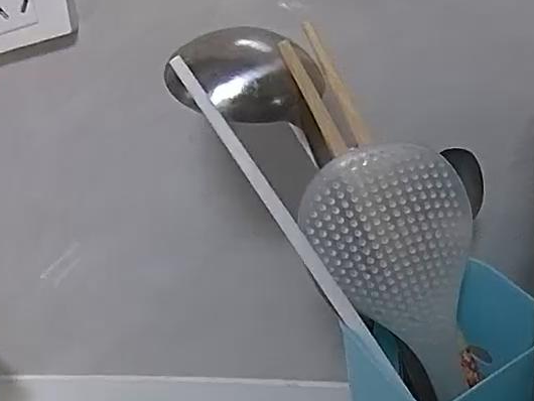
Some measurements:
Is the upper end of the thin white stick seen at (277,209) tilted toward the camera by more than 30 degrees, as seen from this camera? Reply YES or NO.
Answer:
NO
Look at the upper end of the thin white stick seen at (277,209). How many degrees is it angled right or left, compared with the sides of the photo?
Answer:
Left by 34 degrees.
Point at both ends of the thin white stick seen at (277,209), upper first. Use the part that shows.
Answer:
(171,57) and (383,366)
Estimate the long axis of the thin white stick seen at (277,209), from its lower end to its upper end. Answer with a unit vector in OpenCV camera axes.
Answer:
x=-0.55, y=-0.80, z=-0.25
